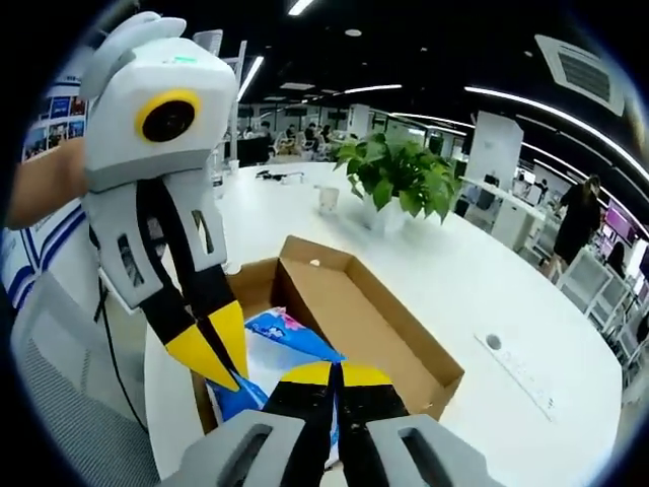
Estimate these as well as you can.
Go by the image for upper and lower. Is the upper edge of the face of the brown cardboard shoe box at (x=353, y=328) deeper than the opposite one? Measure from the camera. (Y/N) Y
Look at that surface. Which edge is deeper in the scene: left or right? The right edge
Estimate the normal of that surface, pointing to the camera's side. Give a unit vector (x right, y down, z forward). (0.51, -0.82, -0.24)
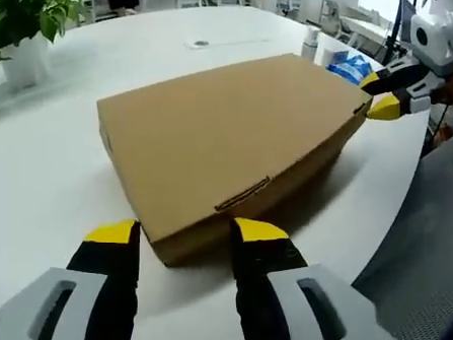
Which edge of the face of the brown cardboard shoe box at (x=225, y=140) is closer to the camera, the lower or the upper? The lower edge
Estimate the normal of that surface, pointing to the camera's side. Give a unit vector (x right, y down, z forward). (0.09, -0.61, -0.79)
